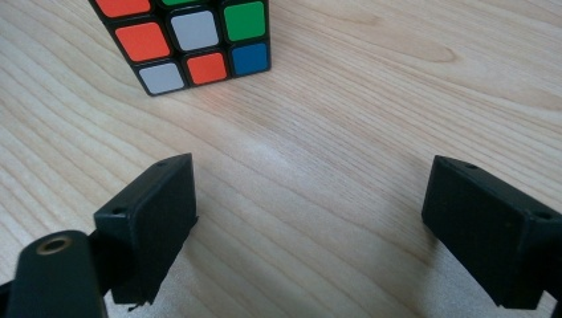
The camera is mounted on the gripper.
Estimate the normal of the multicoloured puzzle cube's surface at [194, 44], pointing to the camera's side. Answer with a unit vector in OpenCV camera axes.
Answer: (0.28, 0.84, -0.46)
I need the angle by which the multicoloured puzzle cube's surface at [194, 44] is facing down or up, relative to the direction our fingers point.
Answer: Down by 43°.
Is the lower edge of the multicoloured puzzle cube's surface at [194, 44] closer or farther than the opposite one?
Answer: Farther.
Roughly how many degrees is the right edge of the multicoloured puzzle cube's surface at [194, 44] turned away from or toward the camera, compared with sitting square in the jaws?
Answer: Away by 16°.
